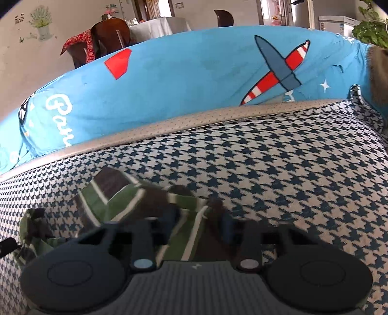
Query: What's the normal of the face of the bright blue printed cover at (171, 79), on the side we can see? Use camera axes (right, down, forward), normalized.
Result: x=-0.02, y=0.36, z=-0.93
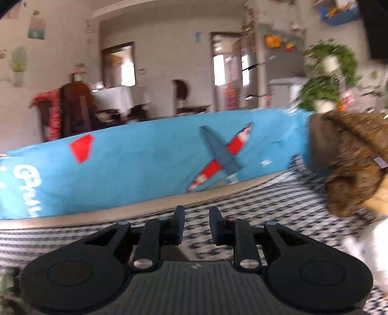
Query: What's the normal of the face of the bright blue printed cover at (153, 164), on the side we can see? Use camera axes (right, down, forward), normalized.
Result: x=0.22, y=0.00, z=-0.97
